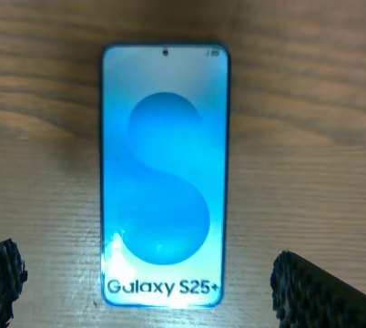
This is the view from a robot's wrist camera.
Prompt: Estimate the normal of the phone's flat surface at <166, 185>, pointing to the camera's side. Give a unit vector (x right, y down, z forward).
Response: (0.13, 0.08, -0.99)

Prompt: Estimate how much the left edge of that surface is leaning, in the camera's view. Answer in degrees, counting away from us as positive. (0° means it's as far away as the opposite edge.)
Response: -5

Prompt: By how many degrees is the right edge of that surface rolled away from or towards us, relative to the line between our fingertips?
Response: away by 1°

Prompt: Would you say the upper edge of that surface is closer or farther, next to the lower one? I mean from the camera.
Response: closer

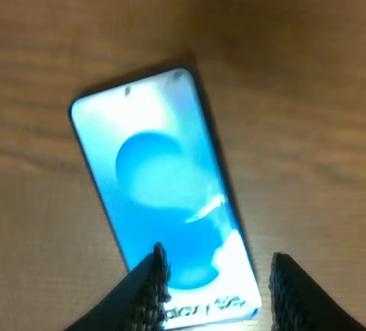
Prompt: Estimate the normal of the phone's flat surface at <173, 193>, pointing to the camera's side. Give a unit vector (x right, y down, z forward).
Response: (-0.10, 0.20, -0.97)

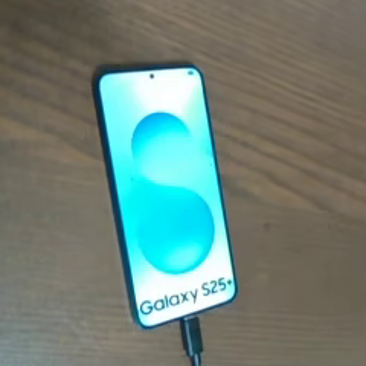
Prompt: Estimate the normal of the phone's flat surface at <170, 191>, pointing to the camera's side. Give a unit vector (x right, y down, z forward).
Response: (0.49, -0.06, -0.87)

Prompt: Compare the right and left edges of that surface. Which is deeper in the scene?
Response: right

